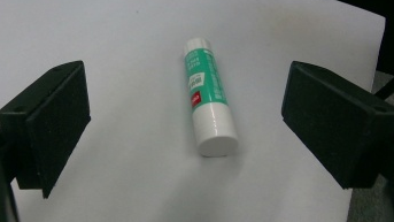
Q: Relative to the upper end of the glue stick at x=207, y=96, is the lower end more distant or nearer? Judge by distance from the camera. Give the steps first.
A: Ends: lower x=219, y=156; upper x=195, y=38
Axis, upper to lower (right, down, forward): (0.13, 0.80, -0.59)
Result: Nearer.
